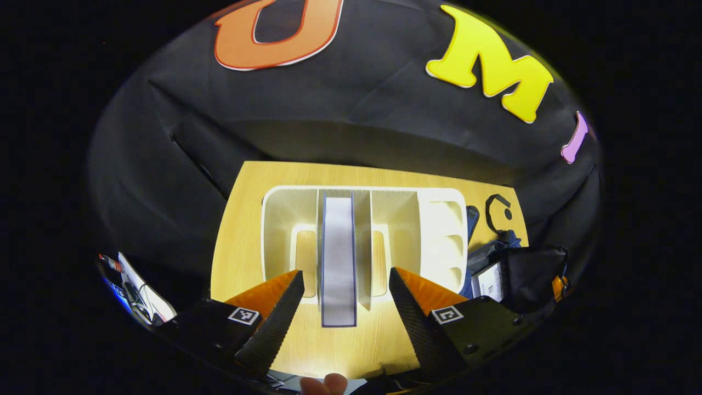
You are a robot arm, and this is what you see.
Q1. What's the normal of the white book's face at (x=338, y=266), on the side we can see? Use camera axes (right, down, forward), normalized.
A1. [0.12, -0.43, -0.90]

